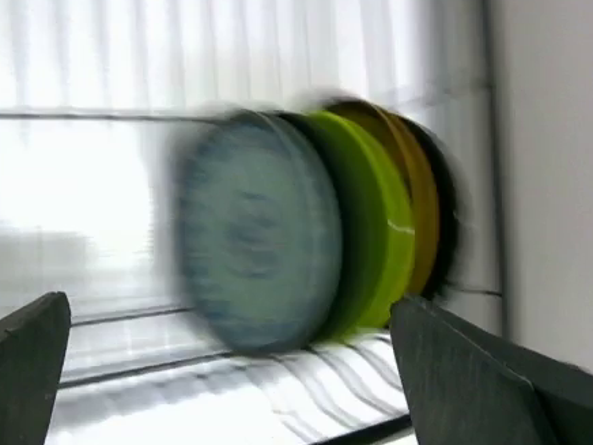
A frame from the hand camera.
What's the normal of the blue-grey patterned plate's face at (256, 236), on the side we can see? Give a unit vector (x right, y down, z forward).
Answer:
[-0.70, 0.07, -0.71]
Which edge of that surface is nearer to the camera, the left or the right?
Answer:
The right edge.
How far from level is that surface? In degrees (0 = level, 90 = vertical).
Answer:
77°.
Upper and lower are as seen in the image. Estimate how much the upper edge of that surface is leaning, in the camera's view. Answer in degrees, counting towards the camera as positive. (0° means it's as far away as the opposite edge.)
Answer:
8
